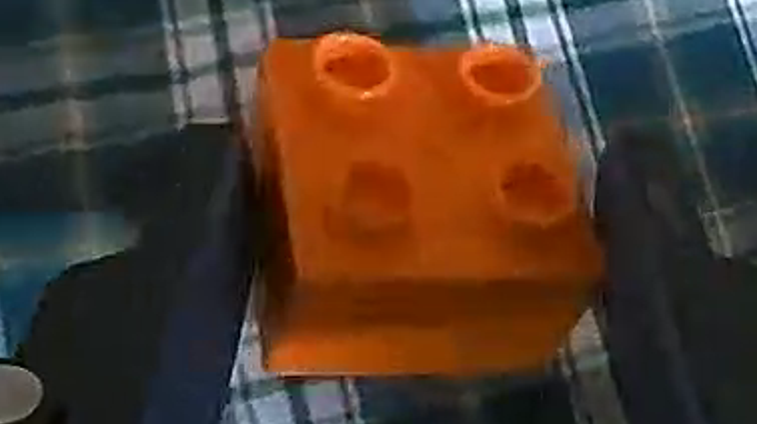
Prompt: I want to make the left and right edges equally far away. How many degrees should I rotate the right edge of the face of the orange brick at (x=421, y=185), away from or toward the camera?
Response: Turn it 7° toward the camera

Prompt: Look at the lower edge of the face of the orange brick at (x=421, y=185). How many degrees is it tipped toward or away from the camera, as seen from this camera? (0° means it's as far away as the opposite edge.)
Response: 29° toward

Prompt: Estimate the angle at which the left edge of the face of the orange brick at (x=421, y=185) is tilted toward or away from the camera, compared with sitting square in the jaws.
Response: 6° toward

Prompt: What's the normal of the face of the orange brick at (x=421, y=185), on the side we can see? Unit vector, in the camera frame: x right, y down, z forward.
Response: [0.09, -0.46, -0.88]

